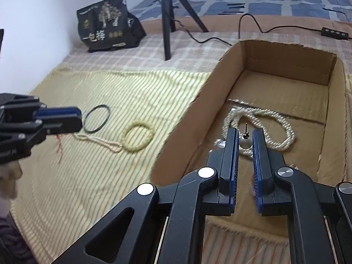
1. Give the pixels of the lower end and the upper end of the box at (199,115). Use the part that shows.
(159,187) and (242,44)
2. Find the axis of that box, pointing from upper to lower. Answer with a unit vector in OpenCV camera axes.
x=-0.50, y=0.81, z=-0.31
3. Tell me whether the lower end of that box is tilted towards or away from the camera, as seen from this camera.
towards
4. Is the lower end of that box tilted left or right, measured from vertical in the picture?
left
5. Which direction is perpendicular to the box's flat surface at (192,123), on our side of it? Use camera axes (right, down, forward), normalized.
x=0.74, y=0.21, z=-0.64
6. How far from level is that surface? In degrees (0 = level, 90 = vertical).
83°
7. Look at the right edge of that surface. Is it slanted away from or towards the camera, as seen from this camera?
away
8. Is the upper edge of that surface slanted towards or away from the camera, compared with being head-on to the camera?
towards
